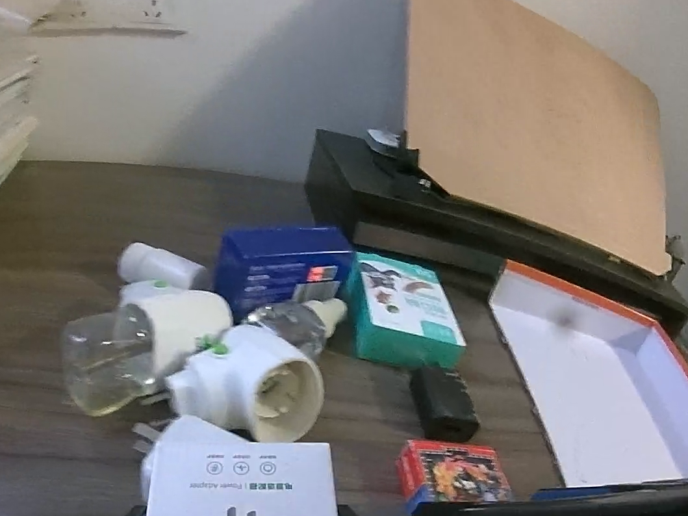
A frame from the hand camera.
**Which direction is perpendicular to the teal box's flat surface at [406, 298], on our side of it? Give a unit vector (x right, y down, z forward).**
x=0.27, y=-0.85, z=-0.45

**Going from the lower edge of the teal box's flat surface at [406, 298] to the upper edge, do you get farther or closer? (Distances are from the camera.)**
farther

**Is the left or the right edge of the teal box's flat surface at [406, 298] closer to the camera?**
left

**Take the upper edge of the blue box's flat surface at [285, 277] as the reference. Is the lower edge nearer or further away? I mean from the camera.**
further away

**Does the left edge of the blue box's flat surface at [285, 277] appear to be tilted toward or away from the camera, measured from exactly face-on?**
toward

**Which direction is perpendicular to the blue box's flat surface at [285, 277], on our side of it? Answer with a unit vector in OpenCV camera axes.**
x=0.53, y=0.54, z=-0.66

